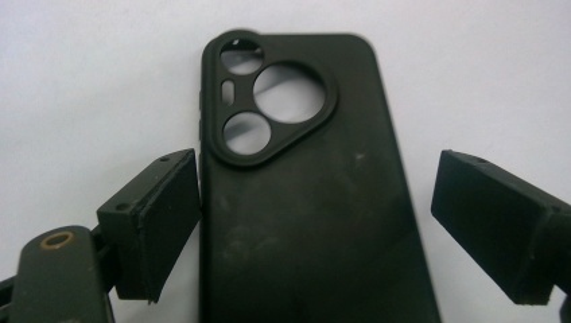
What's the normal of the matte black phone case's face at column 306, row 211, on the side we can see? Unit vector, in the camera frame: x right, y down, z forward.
[0.04, -0.34, -0.94]
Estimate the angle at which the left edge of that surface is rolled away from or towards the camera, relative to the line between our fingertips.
2° towards the camera.
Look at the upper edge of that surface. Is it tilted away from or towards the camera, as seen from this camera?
Away from the camera.
